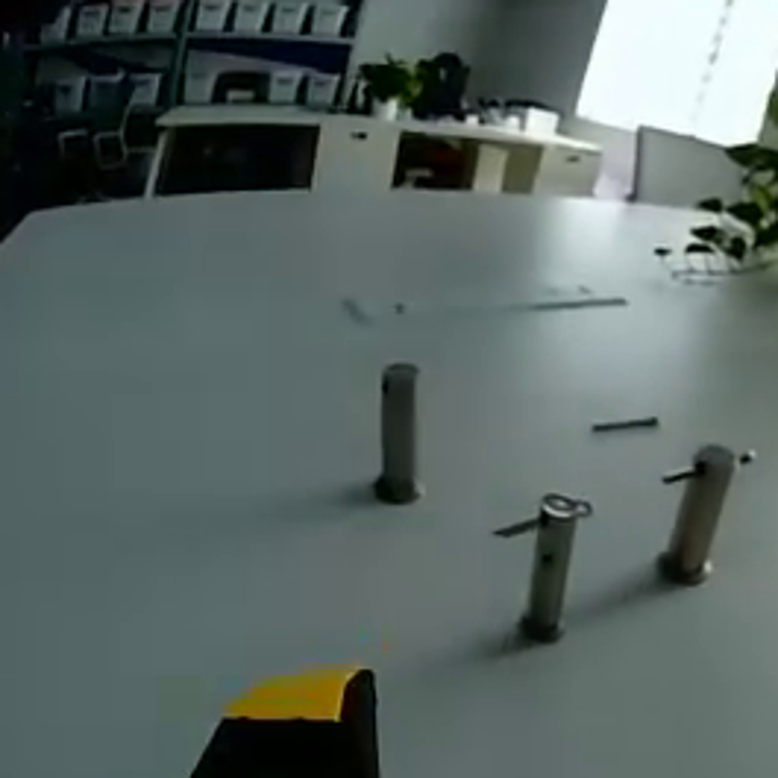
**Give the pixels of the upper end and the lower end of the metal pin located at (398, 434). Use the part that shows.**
(401, 365) and (399, 503)

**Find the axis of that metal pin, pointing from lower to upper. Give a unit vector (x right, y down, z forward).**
[0.03, -0.90, -0.43]

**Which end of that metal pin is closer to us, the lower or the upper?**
the upper end

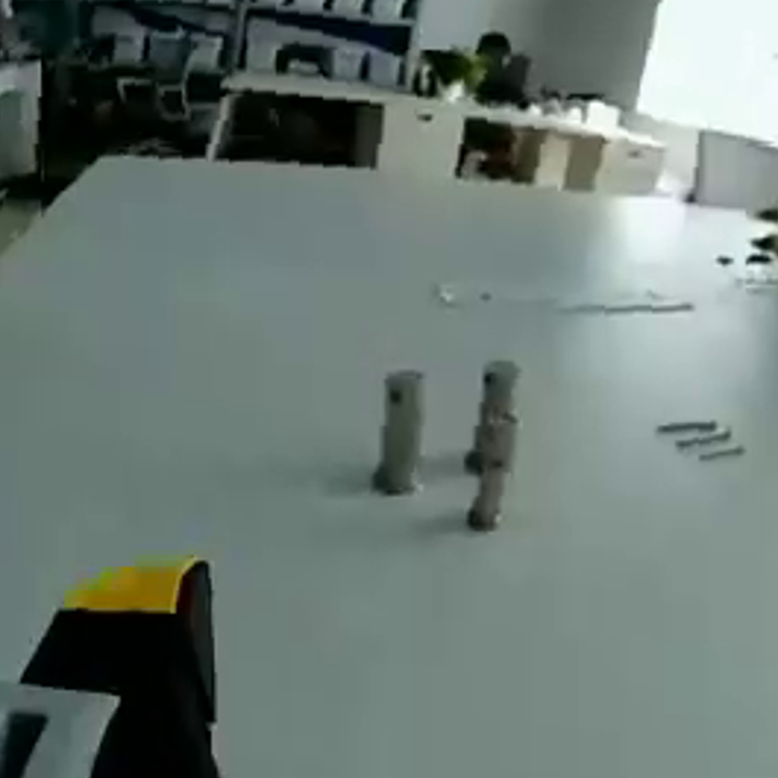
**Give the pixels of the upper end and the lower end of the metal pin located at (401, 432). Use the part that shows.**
(406, 370) and (396, 494)

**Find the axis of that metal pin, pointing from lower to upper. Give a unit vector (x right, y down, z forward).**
[0.10, -0.96, -0.27]

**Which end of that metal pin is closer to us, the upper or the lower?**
the upper end

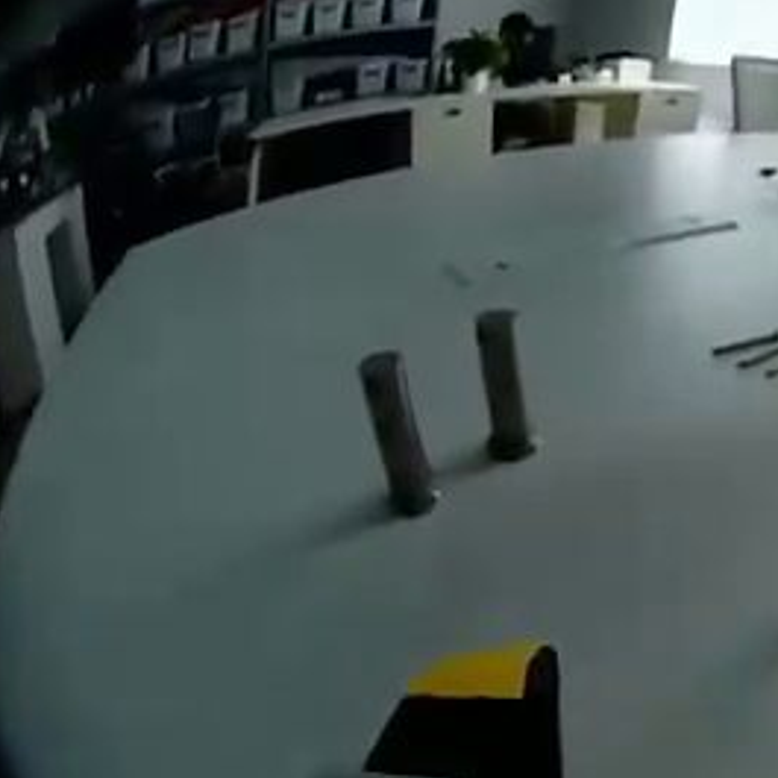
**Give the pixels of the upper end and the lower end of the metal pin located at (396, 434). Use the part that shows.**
(377, 352) and (420, 514)

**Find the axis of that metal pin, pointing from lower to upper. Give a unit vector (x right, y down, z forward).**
[-0.22, -0.87, -0.44]

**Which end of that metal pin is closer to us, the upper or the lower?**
the upper end

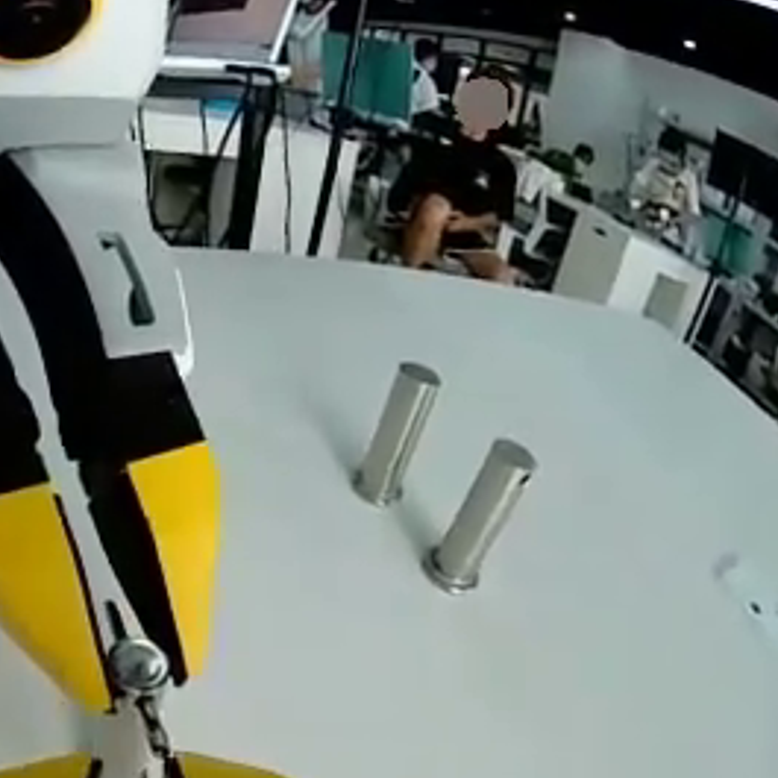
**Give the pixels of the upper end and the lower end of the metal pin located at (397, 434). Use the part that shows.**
(422, 365) and (369, 502)

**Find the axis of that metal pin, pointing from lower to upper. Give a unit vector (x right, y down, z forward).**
[0.32, -0.86, -0.40]

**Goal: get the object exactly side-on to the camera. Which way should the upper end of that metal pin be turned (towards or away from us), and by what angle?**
turn it 28° away from us

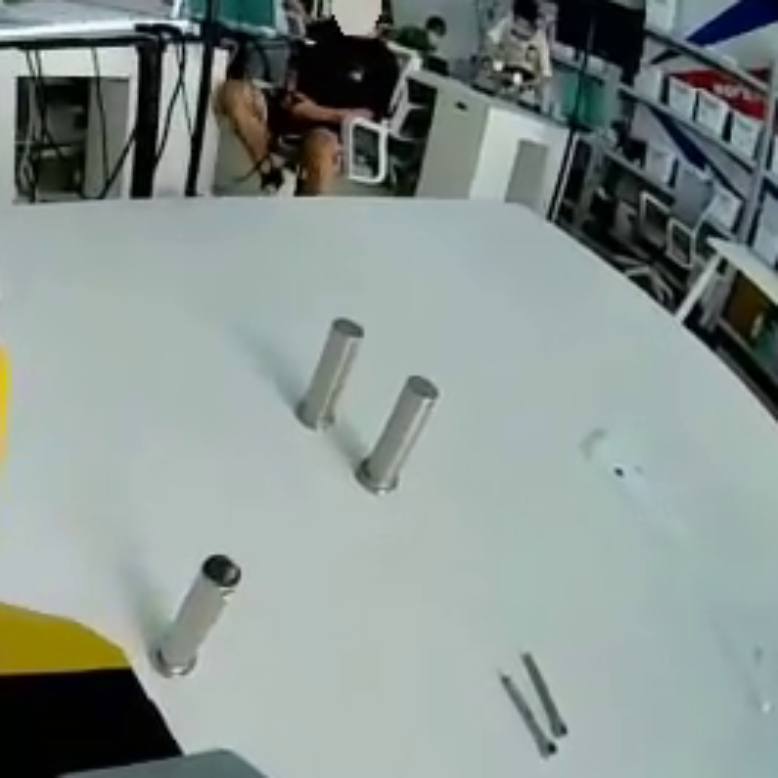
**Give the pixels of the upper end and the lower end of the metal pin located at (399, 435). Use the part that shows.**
(426, 380) and (370, 488)

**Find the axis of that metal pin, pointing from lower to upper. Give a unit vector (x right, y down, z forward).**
[0.39, -0.79, -0.47]

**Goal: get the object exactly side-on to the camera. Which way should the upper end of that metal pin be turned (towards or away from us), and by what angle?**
turn it 31° away from us

